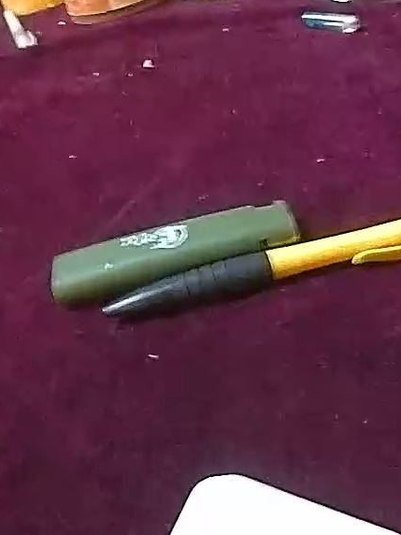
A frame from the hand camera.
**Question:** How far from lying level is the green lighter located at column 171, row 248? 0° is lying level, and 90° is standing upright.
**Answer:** 1°

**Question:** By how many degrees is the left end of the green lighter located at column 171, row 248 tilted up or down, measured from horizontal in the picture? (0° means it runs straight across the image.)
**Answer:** 17° down

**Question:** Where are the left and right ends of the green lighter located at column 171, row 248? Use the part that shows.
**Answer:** column 51, row 289 and column 294, row 213

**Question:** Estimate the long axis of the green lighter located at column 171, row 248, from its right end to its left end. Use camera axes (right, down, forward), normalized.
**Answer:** x=-0.96, y=0.29, z=-0.01

